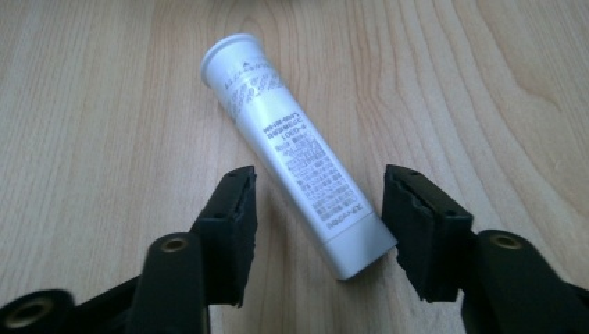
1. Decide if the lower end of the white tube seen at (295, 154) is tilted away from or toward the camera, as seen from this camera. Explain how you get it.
Ends: lower (371, 264); upper (218, 40)
Axis, upper to lower (right, down, forward): [0.54, 0.80, -0.25]
Result: Toward
